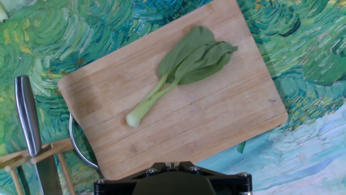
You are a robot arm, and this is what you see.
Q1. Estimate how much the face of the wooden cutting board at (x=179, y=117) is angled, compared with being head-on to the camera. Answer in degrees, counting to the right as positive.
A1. -1

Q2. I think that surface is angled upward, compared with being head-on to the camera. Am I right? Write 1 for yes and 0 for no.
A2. 0

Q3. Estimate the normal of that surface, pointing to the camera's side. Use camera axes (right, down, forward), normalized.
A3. x=-0.04, y=0.07, z=-1.00

